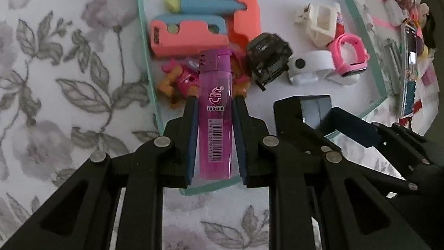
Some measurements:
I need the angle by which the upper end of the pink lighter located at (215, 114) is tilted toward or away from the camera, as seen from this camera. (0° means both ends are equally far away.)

toward by 7°

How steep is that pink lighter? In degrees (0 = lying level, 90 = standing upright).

9°

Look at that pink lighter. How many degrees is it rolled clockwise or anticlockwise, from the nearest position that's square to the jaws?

anticlockwise by 1°

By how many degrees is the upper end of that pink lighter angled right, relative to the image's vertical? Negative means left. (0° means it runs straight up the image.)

-1

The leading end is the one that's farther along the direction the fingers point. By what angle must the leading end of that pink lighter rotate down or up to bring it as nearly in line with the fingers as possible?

turn it down by 63°

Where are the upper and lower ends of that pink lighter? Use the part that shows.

(214, 48) and (215, 179)

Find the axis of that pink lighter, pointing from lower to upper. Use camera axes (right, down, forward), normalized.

(-0.01, -0.99, -0.16)

